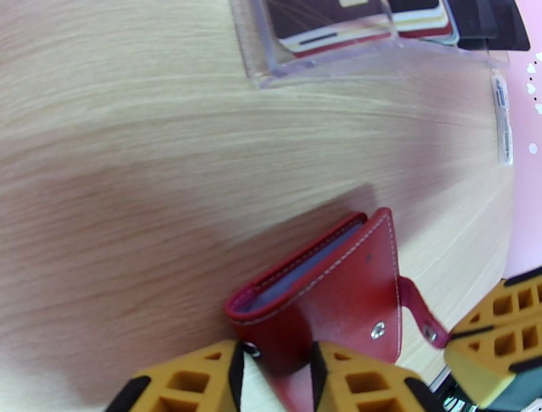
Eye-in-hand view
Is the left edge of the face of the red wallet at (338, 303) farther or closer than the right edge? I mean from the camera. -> Closer
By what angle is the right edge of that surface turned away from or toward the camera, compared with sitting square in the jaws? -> Away from the camera by 33 degrees
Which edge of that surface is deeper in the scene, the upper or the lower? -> The lower edge
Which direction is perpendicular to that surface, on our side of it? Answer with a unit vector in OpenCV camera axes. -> x=0.55, y=0.10, z=-0.83
